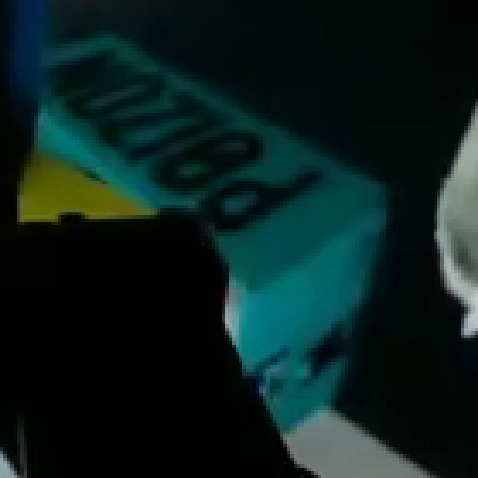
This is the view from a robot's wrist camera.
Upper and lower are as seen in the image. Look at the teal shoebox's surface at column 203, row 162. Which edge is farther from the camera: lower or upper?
upper
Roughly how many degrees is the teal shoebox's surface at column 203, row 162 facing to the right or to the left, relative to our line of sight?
right by 2°
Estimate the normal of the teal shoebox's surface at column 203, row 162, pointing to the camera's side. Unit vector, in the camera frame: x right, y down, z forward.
(0.06, -0.73, -0.68)
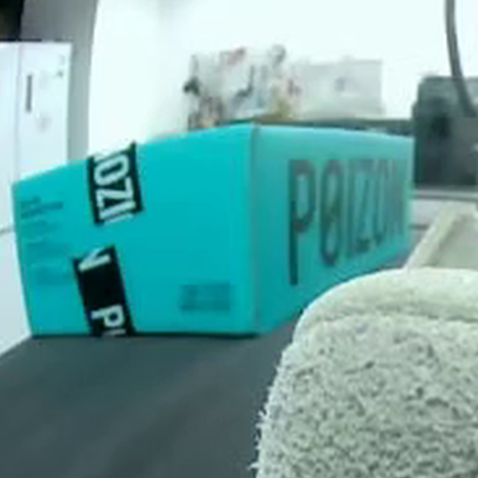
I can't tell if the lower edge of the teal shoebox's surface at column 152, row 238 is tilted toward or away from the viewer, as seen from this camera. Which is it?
away
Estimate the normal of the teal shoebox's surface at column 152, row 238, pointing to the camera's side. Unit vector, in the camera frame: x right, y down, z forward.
(-0.52, 0.16, -0.84)
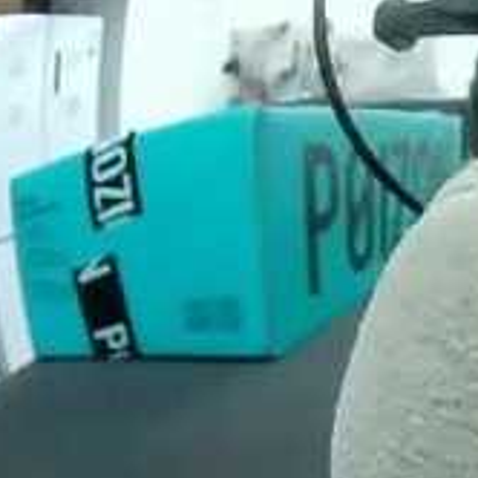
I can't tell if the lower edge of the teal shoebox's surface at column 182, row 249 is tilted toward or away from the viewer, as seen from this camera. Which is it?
away
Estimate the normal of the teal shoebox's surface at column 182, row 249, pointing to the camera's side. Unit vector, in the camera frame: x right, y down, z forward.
(-0.57, 0.18, -0.80)
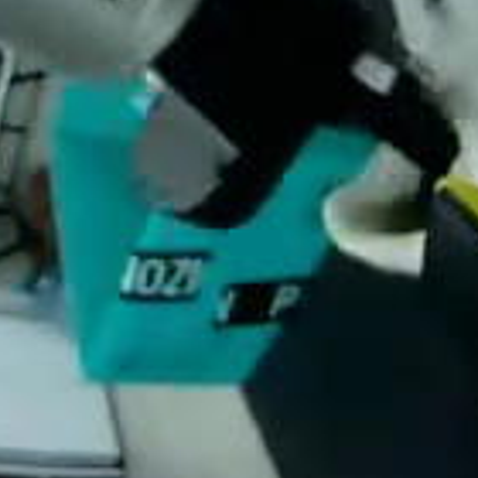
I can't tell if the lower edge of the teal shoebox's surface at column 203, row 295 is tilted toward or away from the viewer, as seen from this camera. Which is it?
away
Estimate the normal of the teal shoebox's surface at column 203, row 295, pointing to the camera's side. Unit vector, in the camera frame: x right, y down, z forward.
(0.29, 0.68, -0.67)
